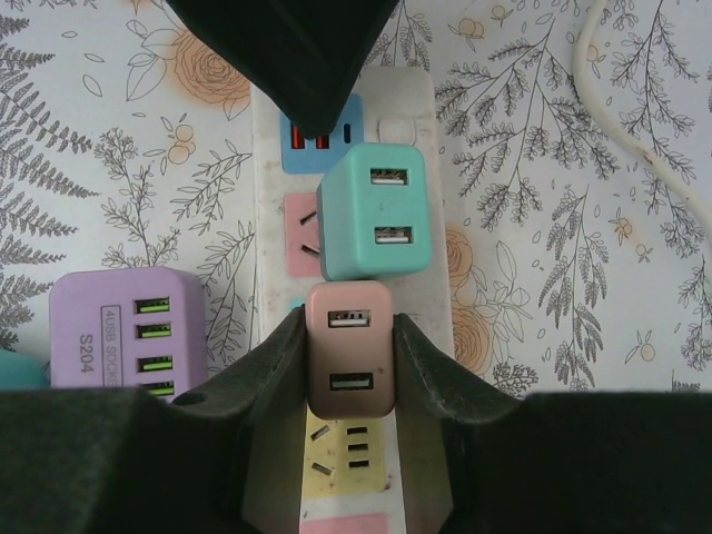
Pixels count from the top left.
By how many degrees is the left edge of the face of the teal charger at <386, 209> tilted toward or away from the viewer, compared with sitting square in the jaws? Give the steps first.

Normal (right, down, forward): (0.14, -0.11, -0.98)
Line between the fingertips: (1.00, 0.00, -0.01)
Result: 9 degrees toward

